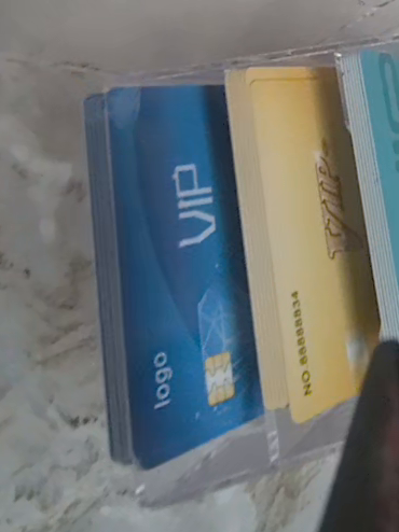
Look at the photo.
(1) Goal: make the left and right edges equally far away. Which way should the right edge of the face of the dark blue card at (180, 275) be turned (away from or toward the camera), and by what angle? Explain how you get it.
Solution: Normal (right, down, forward): [0.53, -0.05, -0.85]
Result: Turn it toward the camera by 31°.
